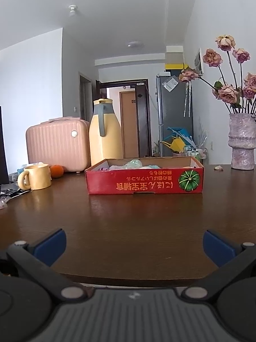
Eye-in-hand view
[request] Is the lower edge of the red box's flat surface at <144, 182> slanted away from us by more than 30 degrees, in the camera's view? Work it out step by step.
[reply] Normal (right, down, forward): (-0.16, 0.26, -0.95)
Result: No
